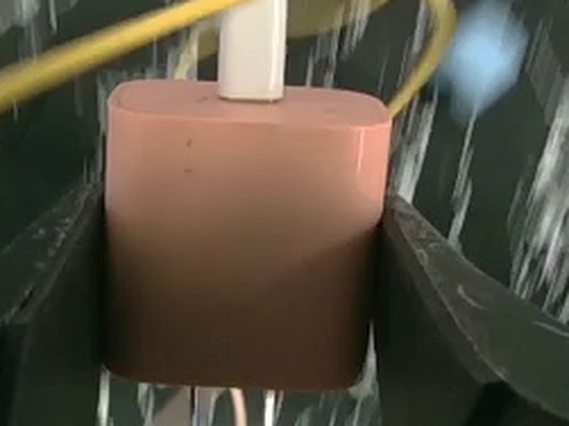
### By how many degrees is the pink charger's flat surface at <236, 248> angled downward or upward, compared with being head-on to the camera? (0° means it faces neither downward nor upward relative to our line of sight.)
18 deg downward.

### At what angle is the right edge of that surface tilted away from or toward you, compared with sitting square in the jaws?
1 deg toward me.

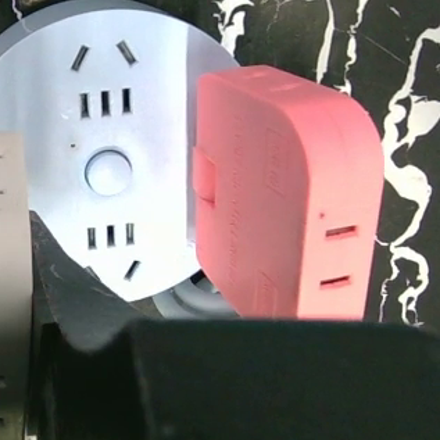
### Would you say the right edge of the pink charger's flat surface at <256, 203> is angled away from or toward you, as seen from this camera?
Toward me.

